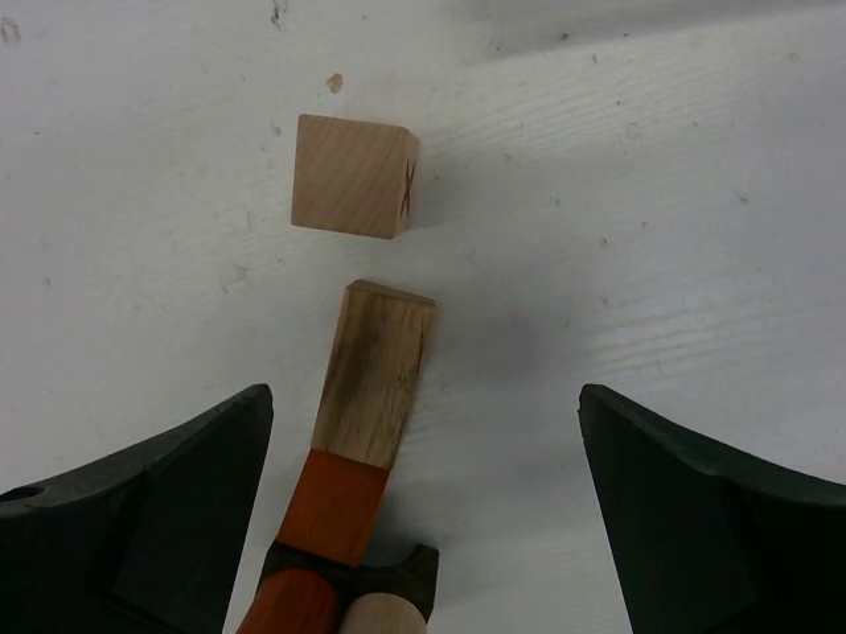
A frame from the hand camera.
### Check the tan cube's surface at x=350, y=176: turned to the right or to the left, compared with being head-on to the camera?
Left.

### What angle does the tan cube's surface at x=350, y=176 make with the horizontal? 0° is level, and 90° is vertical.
2 degrees.

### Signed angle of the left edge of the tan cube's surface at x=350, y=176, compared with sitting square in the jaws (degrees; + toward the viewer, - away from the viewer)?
-3

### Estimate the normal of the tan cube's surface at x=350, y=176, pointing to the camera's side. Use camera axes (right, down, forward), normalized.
(-0.08, 0.25, -0.96)

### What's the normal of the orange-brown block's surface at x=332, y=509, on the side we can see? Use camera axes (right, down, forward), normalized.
(0.09, -0.24, -0.97)

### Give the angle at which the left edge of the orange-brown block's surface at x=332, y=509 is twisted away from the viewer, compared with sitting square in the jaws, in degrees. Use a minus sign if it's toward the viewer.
-7

